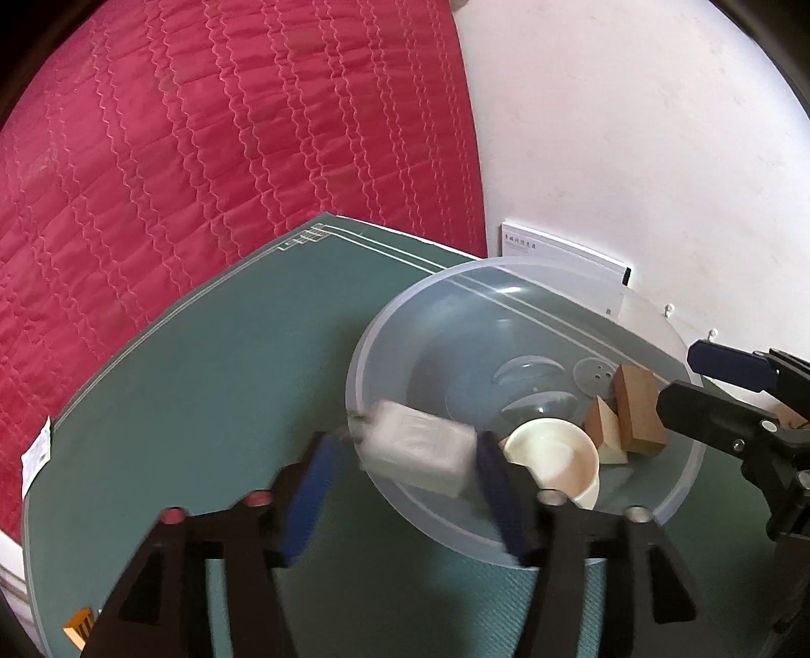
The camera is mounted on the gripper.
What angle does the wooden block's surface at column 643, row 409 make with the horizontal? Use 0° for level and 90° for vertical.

3 degrees

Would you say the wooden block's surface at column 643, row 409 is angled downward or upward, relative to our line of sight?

upward

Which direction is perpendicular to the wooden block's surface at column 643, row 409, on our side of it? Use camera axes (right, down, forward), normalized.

(-0.12, -0.74, -0.66)

